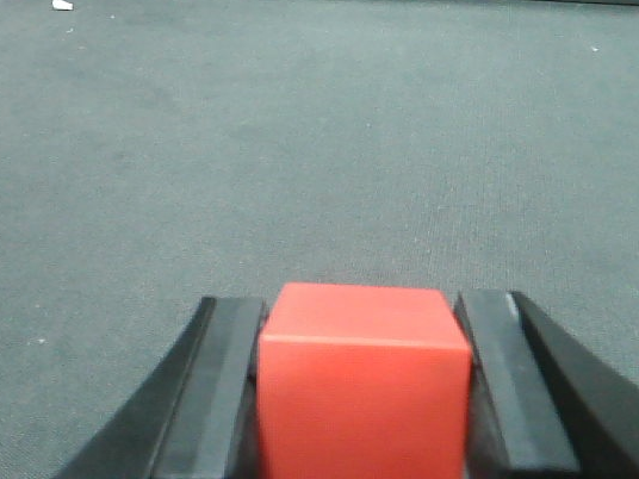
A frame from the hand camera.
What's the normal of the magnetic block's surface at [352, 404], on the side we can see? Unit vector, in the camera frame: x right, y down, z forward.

[-0.02, 0.25, -0.97]

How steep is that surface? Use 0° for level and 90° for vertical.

63 degrees

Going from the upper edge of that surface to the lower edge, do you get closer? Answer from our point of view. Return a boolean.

false

